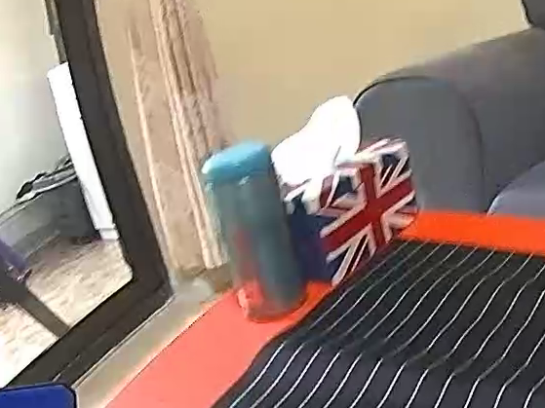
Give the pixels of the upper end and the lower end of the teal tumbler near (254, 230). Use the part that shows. (233, 145) and (277, 316)
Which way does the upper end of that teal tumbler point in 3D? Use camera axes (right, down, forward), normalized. [-0.25, -0.93, -0.28]
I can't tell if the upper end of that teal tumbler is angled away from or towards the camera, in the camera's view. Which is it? Towards
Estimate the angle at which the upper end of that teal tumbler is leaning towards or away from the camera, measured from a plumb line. 1 degree away
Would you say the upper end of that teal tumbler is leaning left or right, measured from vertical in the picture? Left
